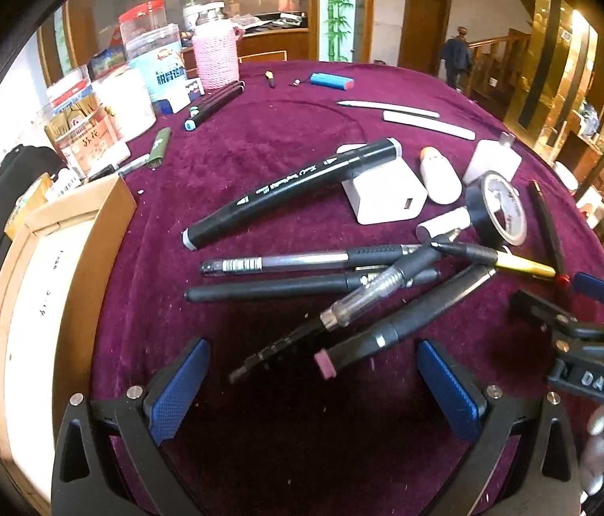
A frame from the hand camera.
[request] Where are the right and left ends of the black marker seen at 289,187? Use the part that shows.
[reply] 400,144 and 183,243
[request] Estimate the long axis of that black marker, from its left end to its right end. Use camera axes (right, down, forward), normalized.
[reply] x=0.91, y=-0.42, z=-0.06
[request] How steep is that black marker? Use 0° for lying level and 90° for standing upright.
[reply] 14 degrees
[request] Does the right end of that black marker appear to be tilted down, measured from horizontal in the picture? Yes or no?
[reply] No
